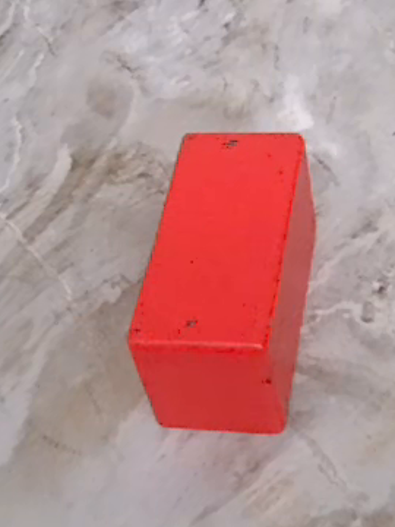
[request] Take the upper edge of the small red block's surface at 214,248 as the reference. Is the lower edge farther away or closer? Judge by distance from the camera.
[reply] Closer.
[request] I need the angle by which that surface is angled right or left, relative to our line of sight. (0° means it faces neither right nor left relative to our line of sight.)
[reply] Left by 14 degrees.
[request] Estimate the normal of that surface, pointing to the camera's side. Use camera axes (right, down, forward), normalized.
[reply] [-0.20, -0.66, -0.73]
